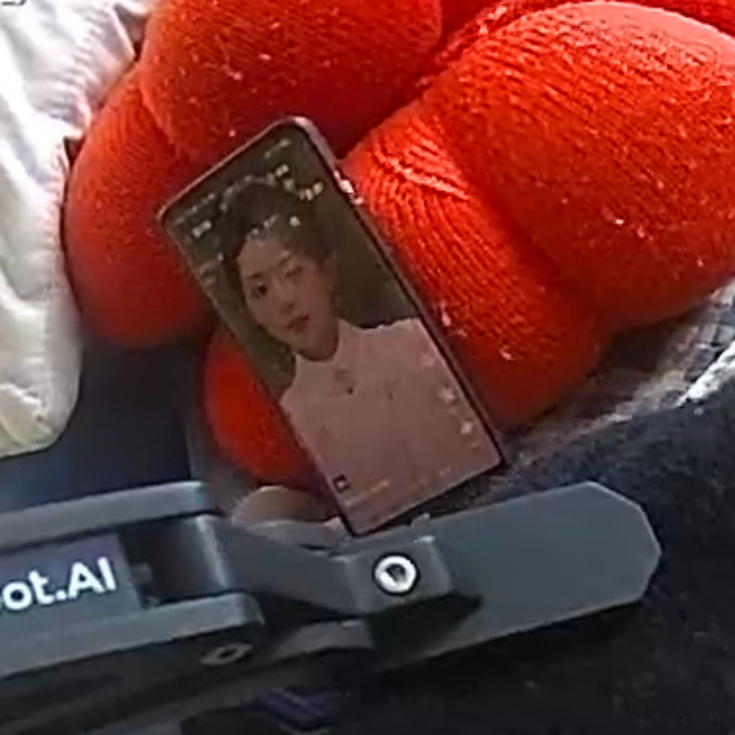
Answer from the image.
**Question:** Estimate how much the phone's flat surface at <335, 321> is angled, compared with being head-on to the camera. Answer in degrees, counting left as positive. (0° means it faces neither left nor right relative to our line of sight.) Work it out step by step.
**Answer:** Normal (right, down, forward): (-0.45, 0.16, -0.88)
Result: 28

